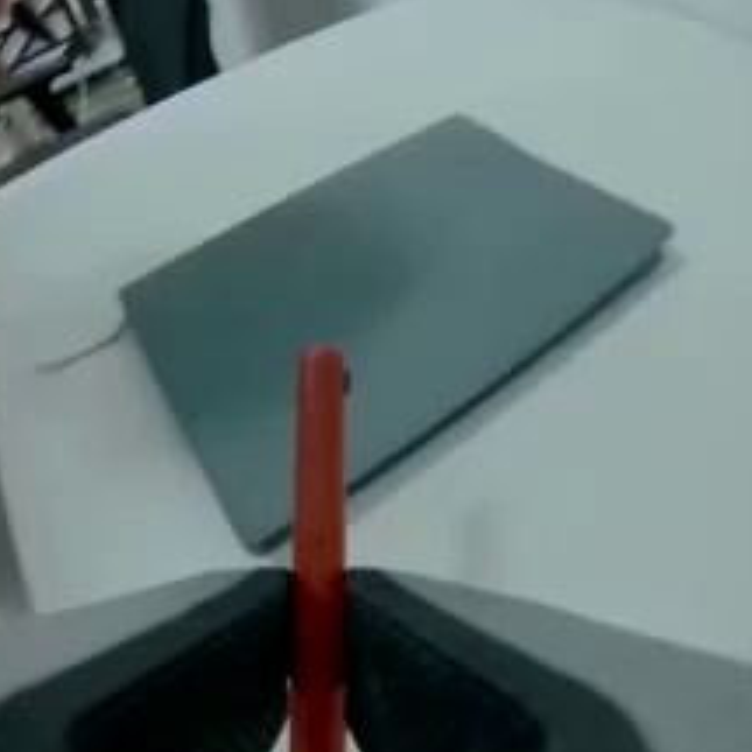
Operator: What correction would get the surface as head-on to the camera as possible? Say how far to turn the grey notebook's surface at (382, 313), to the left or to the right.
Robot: Turn it right by 8°
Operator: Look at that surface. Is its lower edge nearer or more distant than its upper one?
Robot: Nearer
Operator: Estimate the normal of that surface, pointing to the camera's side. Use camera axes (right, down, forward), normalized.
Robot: x=-0.11, y=-0.55, z=-0.83
